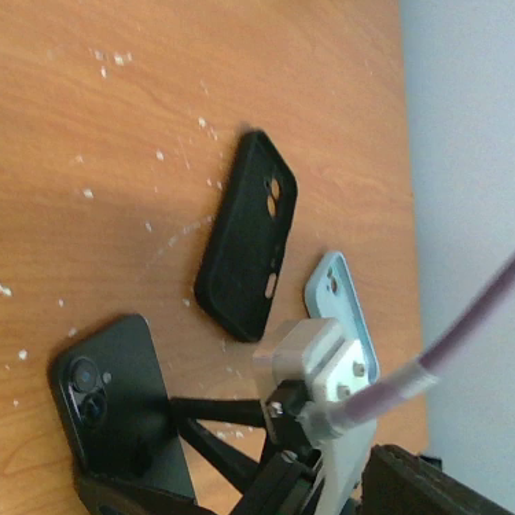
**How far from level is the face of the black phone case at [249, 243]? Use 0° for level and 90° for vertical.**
2 deg

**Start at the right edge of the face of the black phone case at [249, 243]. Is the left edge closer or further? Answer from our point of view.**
closer

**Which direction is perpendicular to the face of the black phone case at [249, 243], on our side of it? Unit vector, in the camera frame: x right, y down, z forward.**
x=0.88, y=-0.07, z=-0.47

